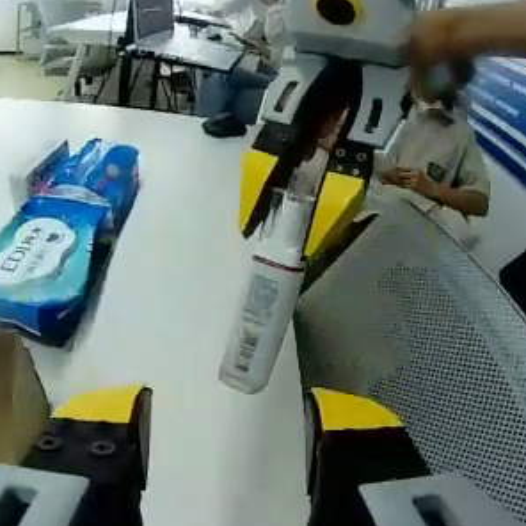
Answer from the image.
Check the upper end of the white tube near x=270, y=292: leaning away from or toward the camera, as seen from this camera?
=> Toward.
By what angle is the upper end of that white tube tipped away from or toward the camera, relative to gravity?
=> 28 degrees away.
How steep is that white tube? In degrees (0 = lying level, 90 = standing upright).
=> 62 degrees.
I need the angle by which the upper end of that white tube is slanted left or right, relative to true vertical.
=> 3 degrees left.
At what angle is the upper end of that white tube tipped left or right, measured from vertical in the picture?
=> 16 degrees right.
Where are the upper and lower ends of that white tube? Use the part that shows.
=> x=297, y=193 and x=240, y=390
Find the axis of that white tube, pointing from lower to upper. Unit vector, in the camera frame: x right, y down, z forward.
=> (0.26, -0.95, -0.19)
